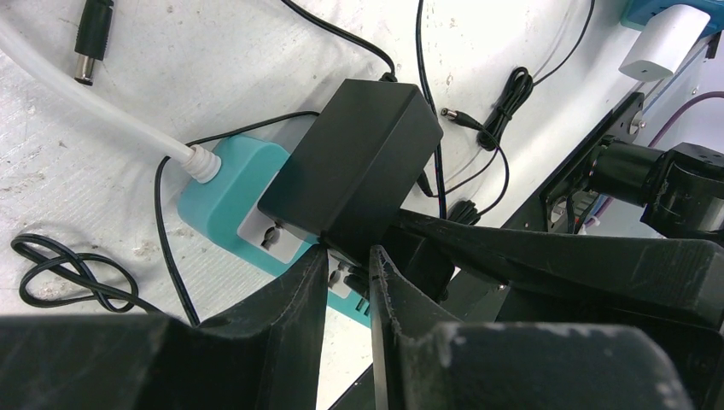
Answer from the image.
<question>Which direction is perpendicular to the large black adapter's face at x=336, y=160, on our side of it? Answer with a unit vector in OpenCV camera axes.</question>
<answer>[-0.38, -0.44, -0.81]</answer>
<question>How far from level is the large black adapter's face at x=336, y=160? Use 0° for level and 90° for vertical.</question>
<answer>79 deg</answer>
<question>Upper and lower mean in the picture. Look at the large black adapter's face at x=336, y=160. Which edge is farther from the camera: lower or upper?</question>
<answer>the upper edge</answer>
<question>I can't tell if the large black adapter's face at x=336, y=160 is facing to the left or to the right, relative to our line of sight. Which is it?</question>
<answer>to the left</answer>
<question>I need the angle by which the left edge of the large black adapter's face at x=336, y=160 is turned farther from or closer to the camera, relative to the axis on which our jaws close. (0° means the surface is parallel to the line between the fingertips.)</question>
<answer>farther from the camera by 22 deg</answer>
